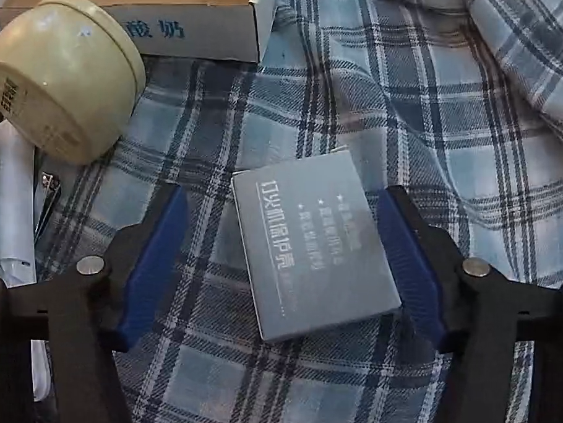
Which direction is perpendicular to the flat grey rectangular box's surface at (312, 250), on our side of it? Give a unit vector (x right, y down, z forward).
x=-0.07, y=-0.30, z=-0.95
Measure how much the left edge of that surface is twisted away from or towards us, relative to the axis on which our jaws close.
5 degrees away
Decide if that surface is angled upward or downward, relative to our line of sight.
up
